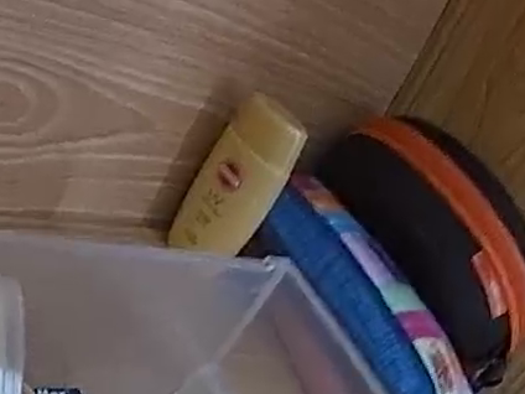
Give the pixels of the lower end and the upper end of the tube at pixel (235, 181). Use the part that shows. (192, 261) and (275, 101)
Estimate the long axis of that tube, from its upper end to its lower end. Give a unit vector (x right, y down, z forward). [-0.48, 0.83, 0.28]
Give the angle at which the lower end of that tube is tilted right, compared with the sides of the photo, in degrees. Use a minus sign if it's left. -27
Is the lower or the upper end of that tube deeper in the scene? the lower end
